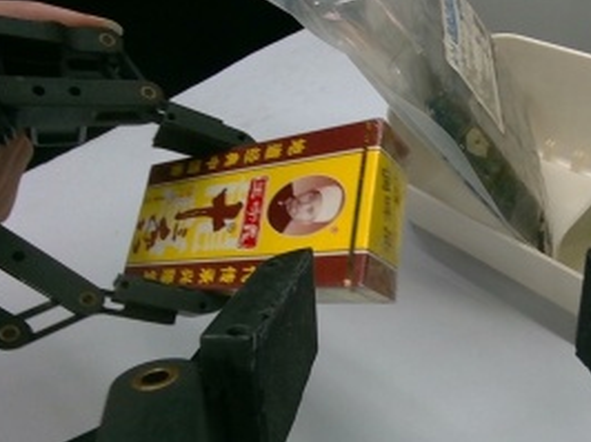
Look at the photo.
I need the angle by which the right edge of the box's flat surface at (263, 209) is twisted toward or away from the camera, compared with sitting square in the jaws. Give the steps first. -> Normal (right, down, forward): x=-0.61, y=-0.35, z=-0.71
Line between the fingertips: x=0.98, y=0.00, z=-0.22
Result: Toward by 26°
